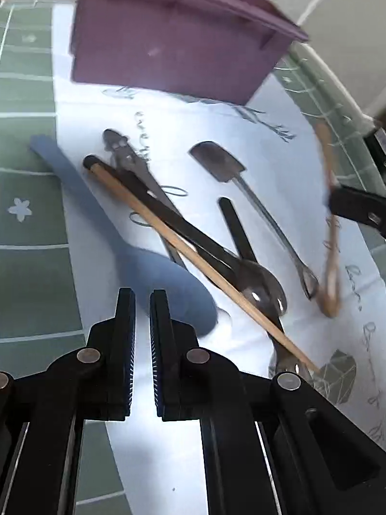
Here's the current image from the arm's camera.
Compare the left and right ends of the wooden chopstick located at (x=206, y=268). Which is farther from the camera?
Right.
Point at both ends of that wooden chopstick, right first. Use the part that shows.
(x=317, y=372) and (x=91, y=164)
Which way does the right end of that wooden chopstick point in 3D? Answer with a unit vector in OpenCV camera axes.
[0.73, 0.67, 0.13]
